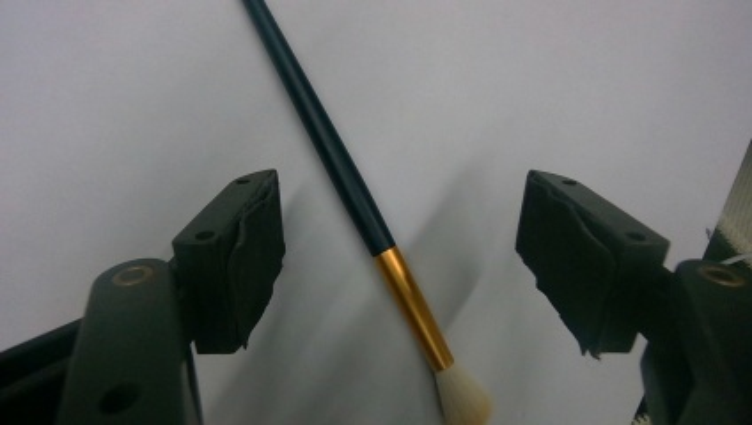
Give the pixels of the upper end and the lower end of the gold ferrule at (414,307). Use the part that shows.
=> (384,252) and (446,367)
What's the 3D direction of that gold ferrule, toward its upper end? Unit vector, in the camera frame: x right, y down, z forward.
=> [-0.47, -0.88, 0.04]
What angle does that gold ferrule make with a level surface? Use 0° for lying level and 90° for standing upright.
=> 2°.
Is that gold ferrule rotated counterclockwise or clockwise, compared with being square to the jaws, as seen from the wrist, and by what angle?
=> 30° CCW.
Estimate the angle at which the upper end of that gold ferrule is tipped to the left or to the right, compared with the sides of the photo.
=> 28° left.
